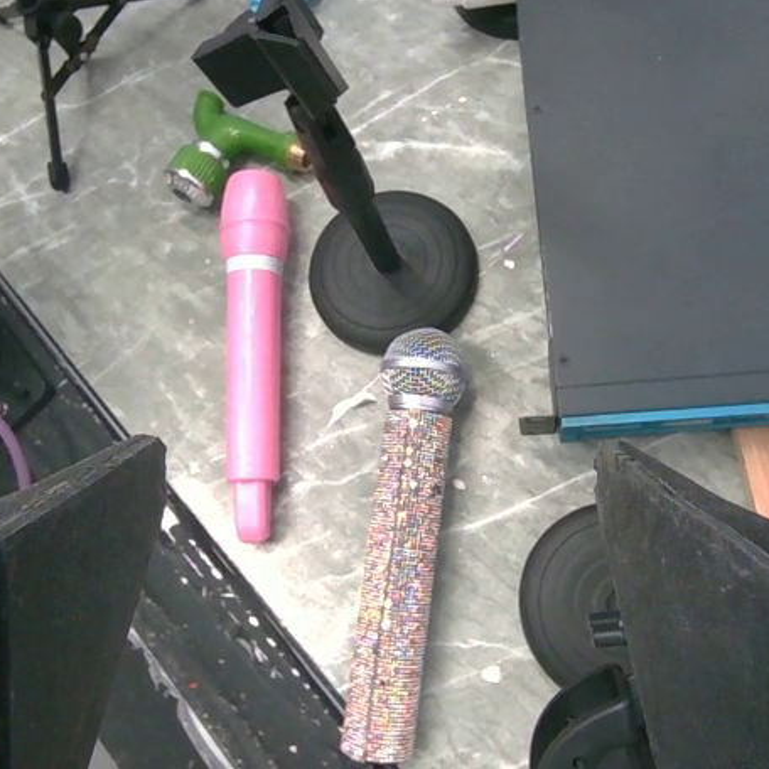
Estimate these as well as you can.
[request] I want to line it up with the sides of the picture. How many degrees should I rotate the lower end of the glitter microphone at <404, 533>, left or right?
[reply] turn it right by 8 deg
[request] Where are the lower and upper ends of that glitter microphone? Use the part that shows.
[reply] <371, 763> and <433, 329>
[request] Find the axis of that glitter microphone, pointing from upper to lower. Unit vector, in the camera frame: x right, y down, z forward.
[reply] (-0.15, 0.97, -0.18)
